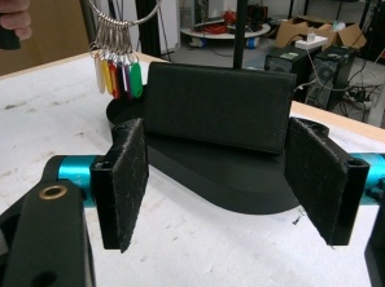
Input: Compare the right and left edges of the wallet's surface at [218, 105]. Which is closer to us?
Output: the right edge
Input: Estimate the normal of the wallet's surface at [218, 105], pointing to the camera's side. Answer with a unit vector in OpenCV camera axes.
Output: [-0.29, -0.03, -0.96]
